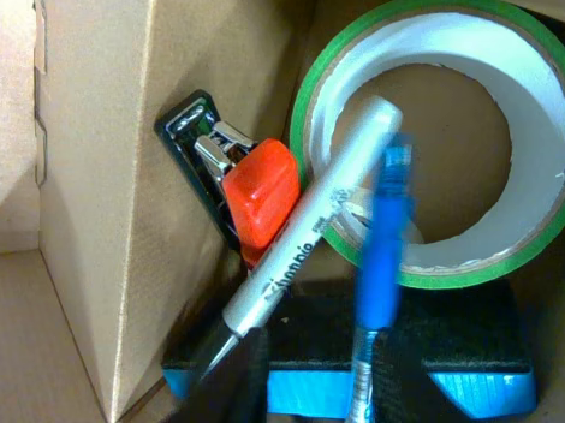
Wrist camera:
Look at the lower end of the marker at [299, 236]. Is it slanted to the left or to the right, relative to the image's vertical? Left
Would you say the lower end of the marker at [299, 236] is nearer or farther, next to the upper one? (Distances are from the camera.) Farther
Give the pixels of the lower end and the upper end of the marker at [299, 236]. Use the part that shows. [198, 379] and [392, 104]
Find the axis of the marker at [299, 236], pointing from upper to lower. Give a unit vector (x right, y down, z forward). x=-0.55, y=0.80, z=0.22
